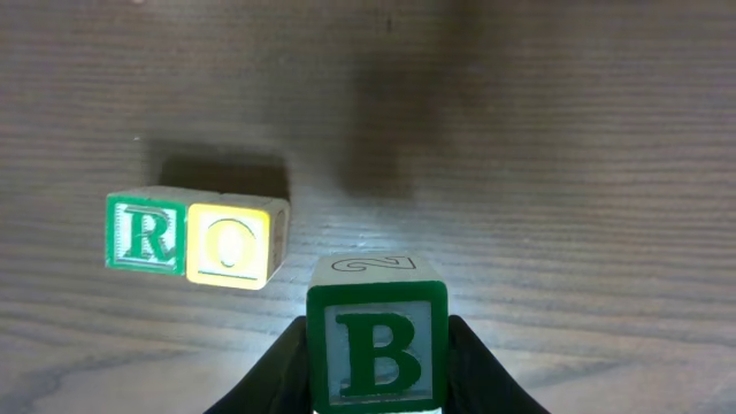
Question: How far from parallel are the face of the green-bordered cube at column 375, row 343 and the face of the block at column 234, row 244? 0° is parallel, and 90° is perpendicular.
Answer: 7 degrees

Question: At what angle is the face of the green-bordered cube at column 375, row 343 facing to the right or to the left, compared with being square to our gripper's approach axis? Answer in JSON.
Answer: {"direction": "right", "degrees": 5}

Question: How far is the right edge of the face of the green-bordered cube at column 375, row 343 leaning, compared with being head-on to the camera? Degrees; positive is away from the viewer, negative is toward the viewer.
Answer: 5

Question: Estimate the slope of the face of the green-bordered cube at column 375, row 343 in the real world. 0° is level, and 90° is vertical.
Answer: 8 degrees

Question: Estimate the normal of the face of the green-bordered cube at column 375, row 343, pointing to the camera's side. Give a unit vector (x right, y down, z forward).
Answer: x=0.07, y=0.06, z=-1.00

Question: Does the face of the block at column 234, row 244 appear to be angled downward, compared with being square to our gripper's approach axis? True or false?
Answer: false

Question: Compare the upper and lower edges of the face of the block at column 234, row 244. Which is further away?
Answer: the lower edge

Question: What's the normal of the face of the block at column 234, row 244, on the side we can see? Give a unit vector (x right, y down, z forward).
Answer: x=-0.02, y=0.15, z=-0.99

